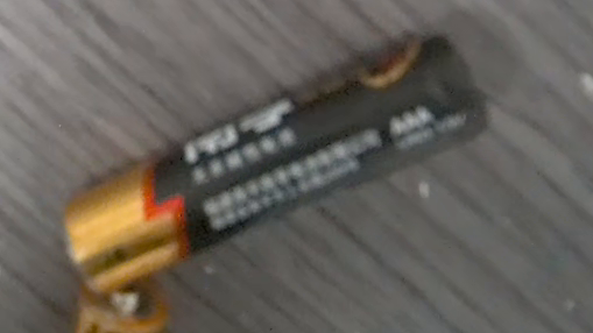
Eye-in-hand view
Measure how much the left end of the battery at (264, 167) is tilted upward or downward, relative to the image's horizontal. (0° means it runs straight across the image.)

25 degrees downward

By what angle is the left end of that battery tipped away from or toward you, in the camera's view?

0 degrees

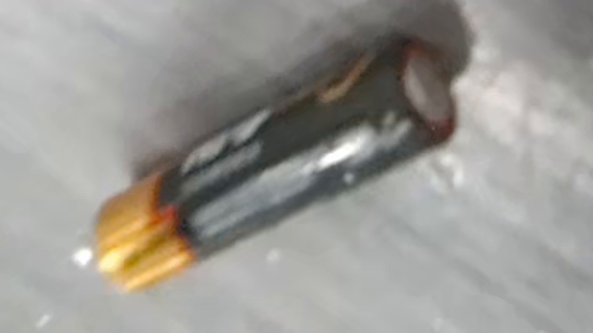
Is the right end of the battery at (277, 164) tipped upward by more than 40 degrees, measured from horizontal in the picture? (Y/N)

N

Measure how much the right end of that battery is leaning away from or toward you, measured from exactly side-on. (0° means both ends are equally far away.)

33 degrees toward me

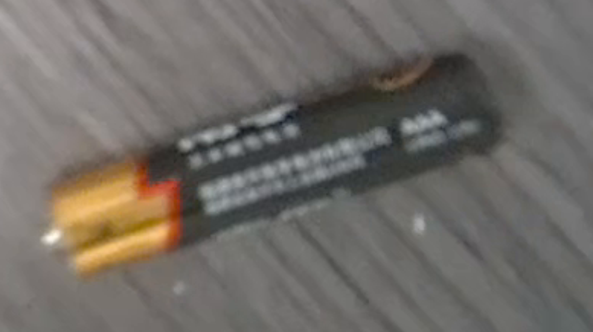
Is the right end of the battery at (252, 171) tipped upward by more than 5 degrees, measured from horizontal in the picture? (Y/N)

Y

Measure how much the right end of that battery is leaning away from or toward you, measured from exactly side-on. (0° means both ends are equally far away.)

8 degrees away from me

